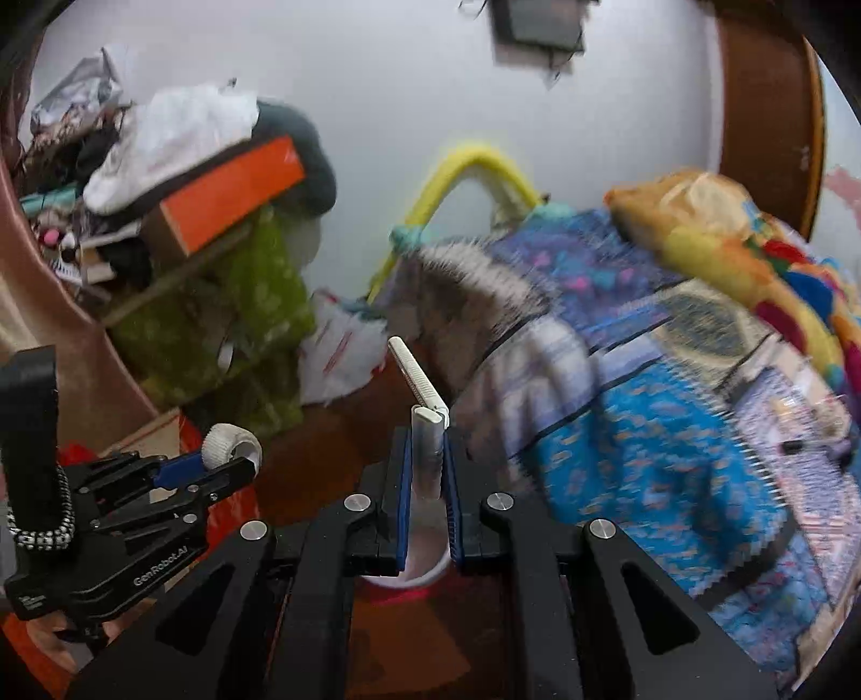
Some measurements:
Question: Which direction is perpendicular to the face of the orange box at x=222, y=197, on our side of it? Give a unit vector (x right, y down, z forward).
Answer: [0.90, 0.13, -0.42]

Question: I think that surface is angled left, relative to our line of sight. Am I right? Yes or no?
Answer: no

